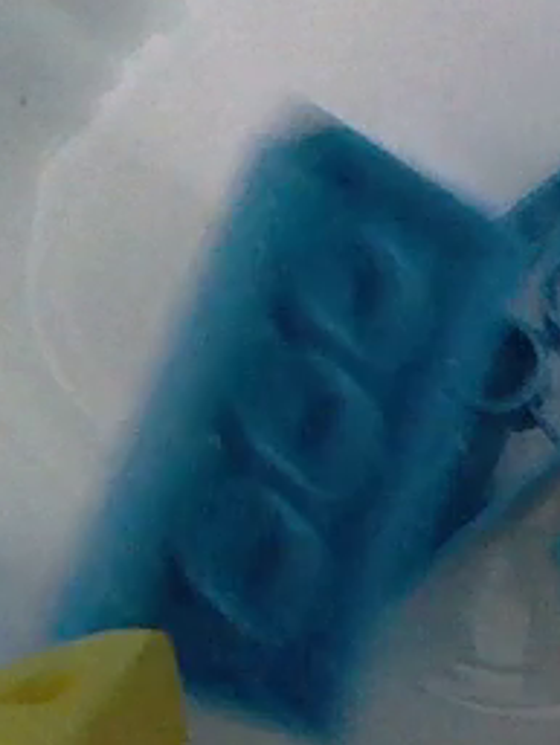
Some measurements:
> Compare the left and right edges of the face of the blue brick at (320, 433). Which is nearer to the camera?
the left edge
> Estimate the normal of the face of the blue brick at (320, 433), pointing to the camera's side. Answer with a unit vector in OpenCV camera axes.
(0.25, 0.02, -0.97)
